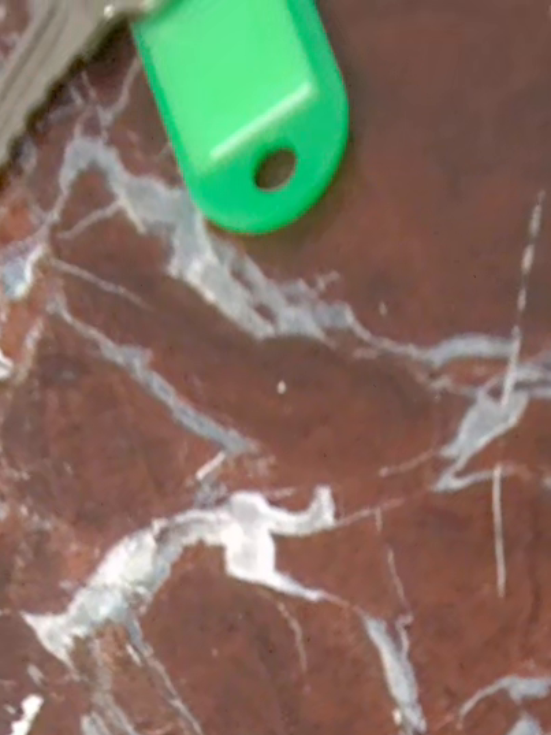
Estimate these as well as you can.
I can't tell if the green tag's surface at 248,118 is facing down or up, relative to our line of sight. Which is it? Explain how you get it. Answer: Normal (right, down, forward): (-0.30, -0.34, -0.89)
Result: Up.
